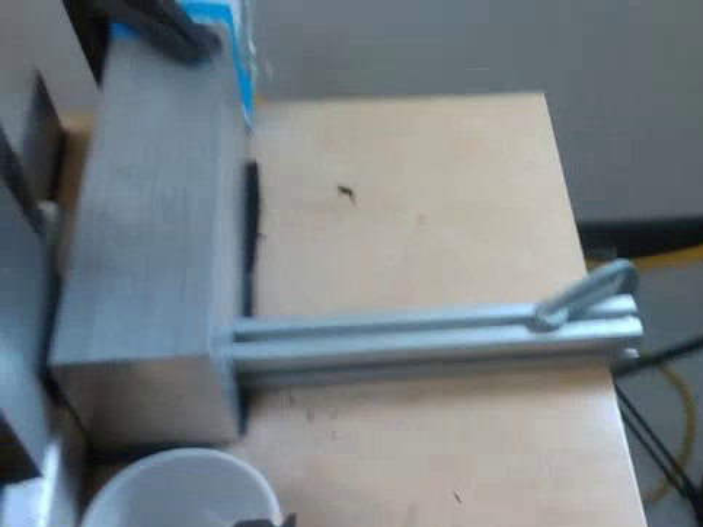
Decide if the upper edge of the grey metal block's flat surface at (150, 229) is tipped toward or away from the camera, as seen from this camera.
Away from the camera.
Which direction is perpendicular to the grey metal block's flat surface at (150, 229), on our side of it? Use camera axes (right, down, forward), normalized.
(-0.06, -0.68, -0.73)
